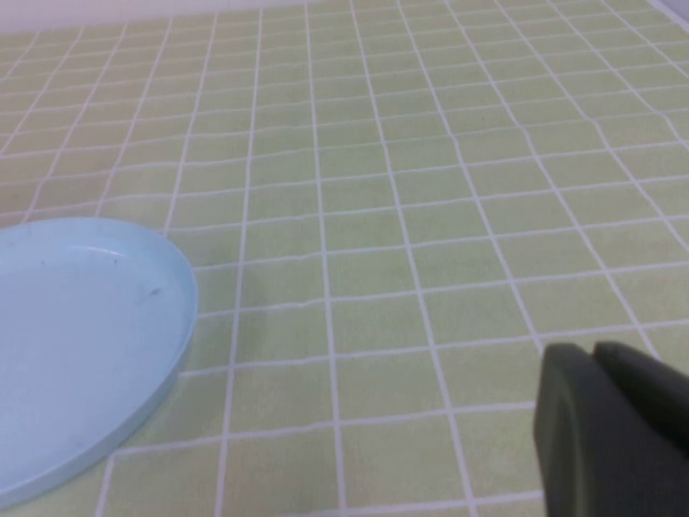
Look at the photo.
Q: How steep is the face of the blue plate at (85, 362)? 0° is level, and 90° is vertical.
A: 1°
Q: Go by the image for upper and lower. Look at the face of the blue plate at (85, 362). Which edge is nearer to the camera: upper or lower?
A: lower
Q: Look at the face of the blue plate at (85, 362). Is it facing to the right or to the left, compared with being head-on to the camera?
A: left
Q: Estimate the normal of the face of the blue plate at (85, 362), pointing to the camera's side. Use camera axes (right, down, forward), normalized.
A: (-0.08, -0.77, -0.63)
